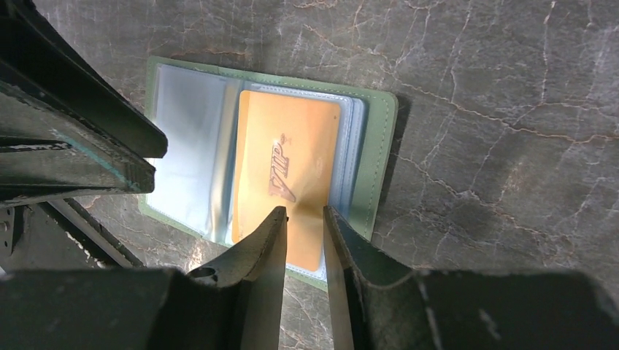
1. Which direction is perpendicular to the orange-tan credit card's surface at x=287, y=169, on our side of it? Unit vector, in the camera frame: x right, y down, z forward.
x=-0.44, y=0.13, z=-0.89
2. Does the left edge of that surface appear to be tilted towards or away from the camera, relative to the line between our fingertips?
away
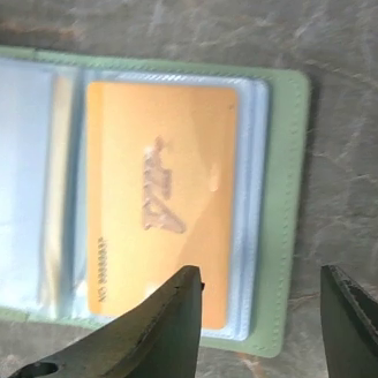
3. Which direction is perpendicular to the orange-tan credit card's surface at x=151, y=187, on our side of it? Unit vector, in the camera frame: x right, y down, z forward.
x=-0.24, y=0.10, z=-0.96
